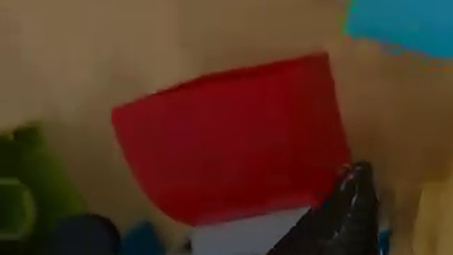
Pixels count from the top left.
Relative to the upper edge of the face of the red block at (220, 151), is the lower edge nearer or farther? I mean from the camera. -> Farther
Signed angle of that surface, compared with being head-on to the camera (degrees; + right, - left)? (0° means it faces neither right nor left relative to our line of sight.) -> -24
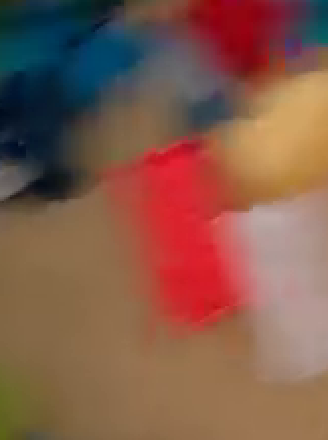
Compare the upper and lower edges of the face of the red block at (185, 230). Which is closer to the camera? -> Lower
